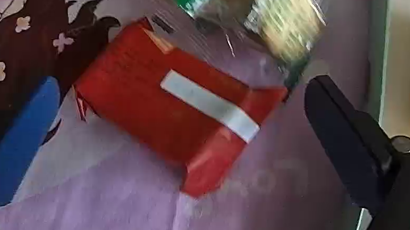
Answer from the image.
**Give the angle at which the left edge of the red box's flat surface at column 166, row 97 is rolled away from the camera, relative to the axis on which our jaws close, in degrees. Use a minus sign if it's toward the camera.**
5

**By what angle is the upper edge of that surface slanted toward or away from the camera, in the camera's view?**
16° away from the camera

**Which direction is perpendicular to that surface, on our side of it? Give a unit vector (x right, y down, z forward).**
x=-0.02, y=-0.22, z=-0.98

